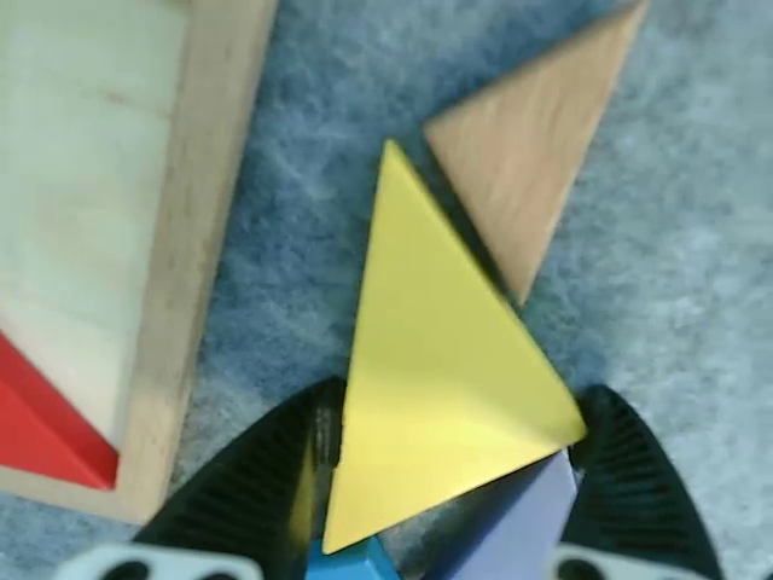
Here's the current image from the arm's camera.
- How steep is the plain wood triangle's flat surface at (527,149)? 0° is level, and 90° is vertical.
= 4°.
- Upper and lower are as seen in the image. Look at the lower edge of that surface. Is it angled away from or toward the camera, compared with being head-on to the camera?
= Away.
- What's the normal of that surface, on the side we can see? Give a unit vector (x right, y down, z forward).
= x=-0.09, y=0.46, z=-0.88
